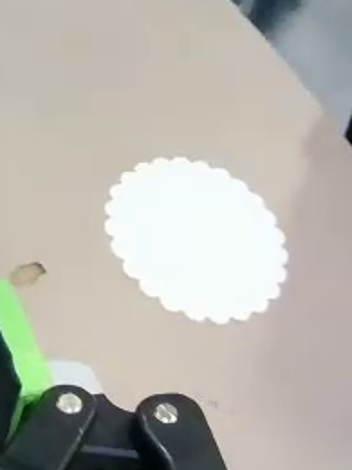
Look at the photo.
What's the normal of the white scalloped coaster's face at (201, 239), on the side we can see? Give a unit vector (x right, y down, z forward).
x=0.35, y=-0.63, z=-0.70
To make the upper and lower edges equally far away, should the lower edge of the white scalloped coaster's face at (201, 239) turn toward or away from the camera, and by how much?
Turn it 42° away from the camera
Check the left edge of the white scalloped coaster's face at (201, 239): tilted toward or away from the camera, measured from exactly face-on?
Toward the camera
